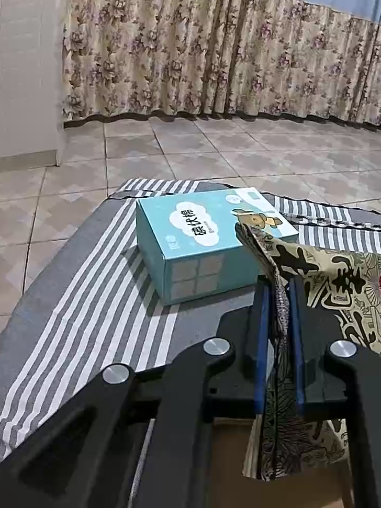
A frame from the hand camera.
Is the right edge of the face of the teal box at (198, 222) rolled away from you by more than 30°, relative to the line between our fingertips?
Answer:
No
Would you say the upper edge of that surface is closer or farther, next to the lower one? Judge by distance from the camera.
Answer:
Farther
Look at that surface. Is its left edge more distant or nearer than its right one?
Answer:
Nearer
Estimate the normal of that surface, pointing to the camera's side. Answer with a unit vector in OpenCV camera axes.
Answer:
x=0.12, y=-0.73, z=-0.67
